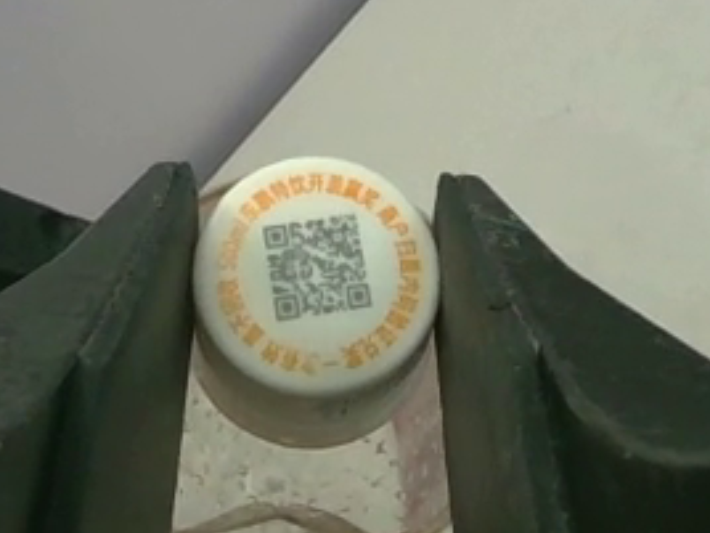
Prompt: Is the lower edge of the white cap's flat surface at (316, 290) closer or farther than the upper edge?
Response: closer

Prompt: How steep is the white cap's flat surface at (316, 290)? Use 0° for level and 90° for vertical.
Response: 22°

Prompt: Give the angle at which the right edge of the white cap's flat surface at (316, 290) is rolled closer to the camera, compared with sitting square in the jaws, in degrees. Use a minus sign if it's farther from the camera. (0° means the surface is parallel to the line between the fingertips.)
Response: 0

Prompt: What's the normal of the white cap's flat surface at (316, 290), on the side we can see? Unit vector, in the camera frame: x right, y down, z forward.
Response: (0.02, -0.36, -0.93)

